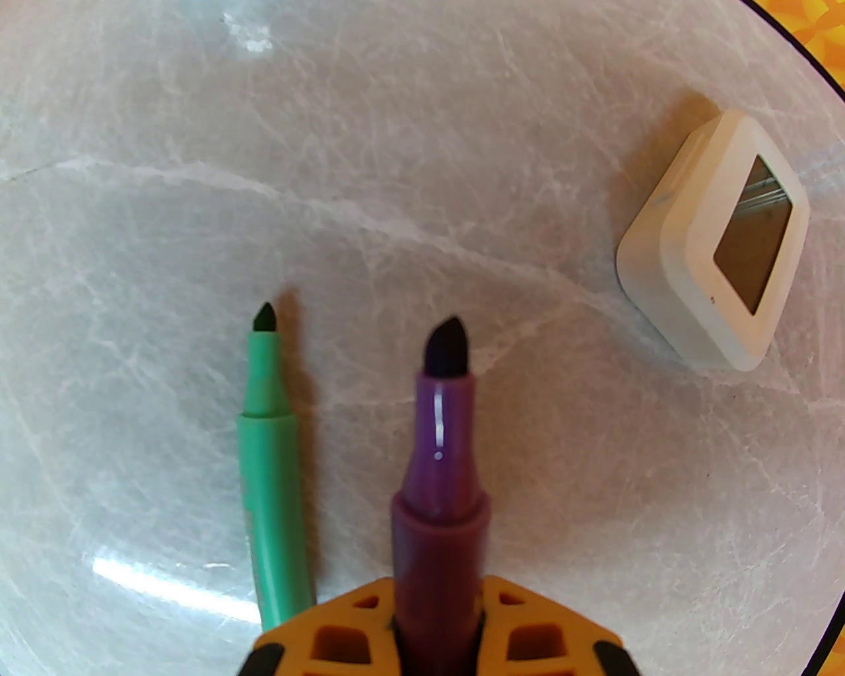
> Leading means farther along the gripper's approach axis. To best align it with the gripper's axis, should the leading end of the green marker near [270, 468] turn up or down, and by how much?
Turn it down by 60 degrees.
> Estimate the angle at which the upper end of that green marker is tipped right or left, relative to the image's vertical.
Left by 5 degrees.
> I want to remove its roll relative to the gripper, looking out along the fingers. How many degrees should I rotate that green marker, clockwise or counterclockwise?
Turn it clockwise by 2 degrees.
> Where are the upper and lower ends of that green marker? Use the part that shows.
[264, 302] and [293, 629]
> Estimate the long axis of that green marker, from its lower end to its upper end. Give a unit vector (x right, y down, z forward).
(-0.04, -0.99, 0.10)
